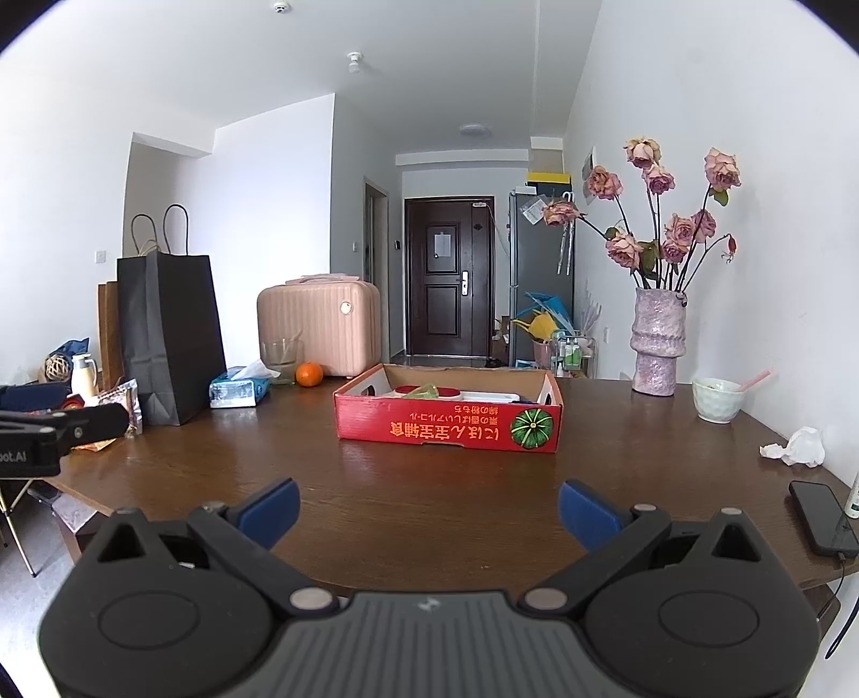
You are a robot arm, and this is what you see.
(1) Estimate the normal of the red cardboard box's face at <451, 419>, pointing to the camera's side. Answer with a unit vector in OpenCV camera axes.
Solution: (-0.20, 0.19, -0.96)
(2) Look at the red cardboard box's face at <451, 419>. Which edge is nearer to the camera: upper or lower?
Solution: upper
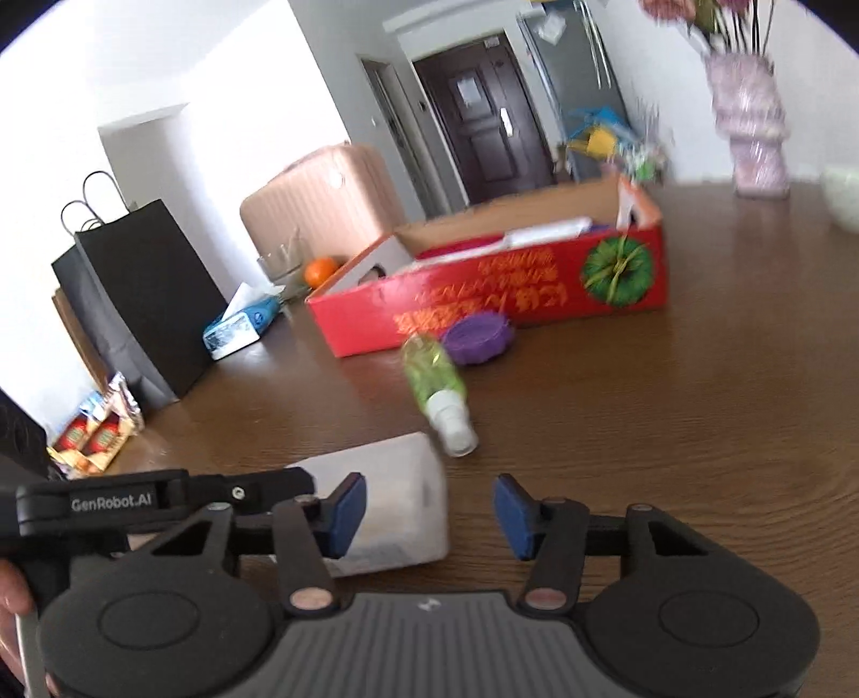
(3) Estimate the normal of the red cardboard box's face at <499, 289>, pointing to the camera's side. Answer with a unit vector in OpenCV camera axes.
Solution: (-0.29, 0.57, -0.77)
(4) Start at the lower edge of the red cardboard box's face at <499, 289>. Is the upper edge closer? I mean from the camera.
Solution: yes
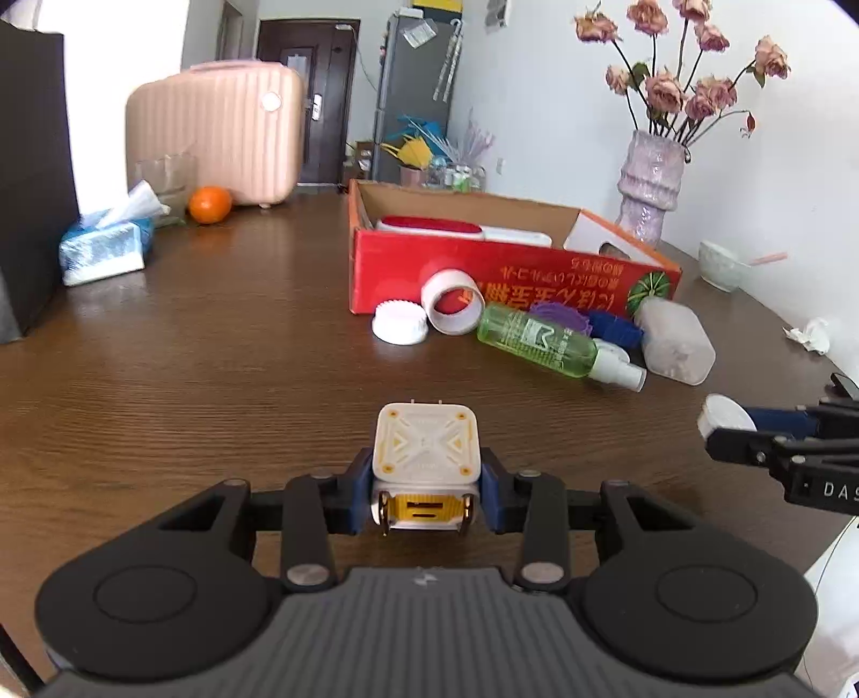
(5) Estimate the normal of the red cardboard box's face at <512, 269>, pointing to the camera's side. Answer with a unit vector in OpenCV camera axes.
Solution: (0.19, 0.57, -0.80)
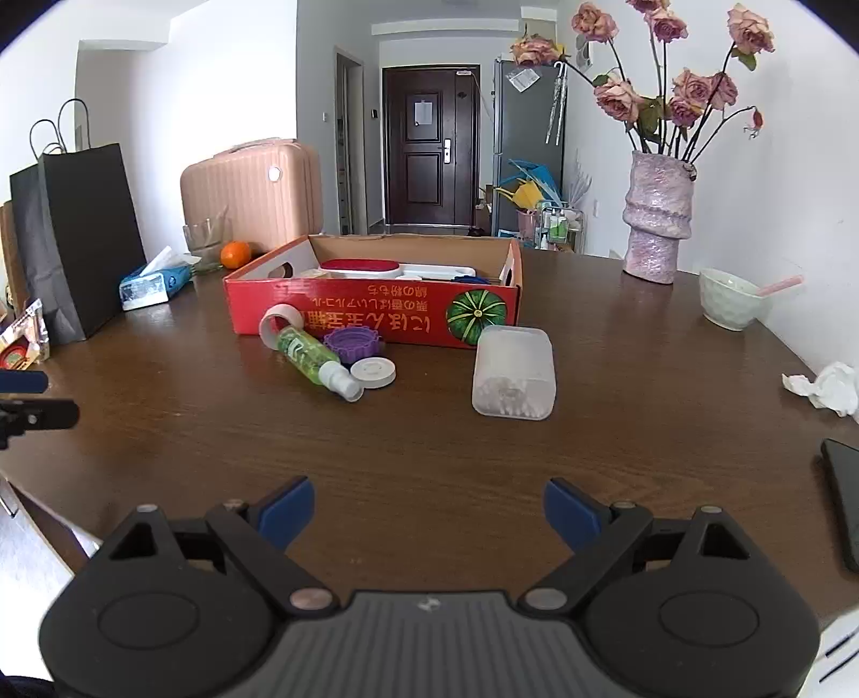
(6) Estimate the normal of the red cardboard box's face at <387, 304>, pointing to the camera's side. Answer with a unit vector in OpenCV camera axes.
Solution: (-0.17, 0.49, -0.86)
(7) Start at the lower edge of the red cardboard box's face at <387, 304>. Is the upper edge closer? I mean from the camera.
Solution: yes
